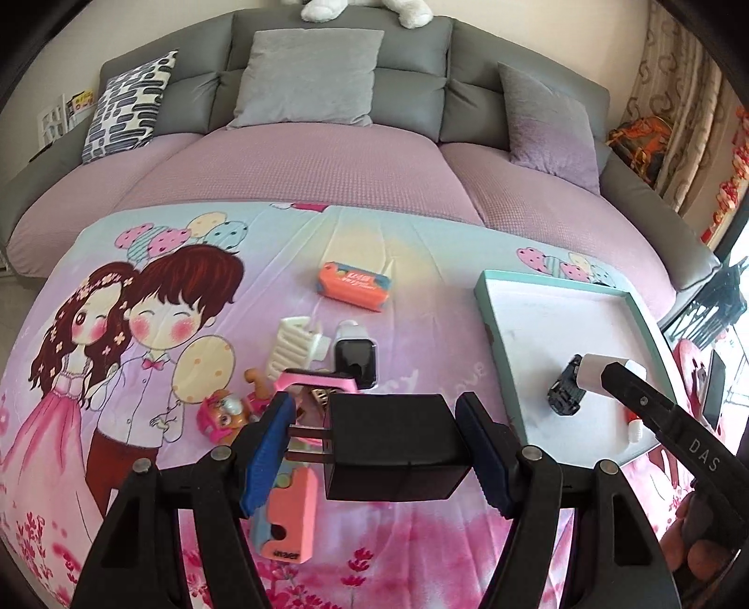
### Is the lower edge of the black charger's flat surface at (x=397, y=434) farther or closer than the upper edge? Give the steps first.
Normal (right, down, forward): (0.10, -0.79, -0.61)
Result: closer

